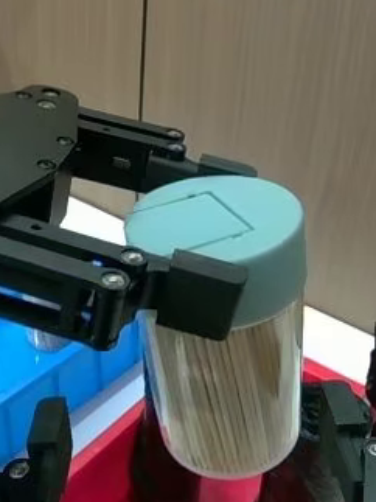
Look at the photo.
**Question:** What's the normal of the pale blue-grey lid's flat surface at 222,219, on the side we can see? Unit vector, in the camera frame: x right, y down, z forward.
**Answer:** x=-0.04, y=-0.83, z=-0.56

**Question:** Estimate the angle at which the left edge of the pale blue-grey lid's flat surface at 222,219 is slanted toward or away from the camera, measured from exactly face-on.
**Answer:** 1° away

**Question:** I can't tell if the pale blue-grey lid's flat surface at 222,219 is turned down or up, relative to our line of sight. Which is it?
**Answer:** up

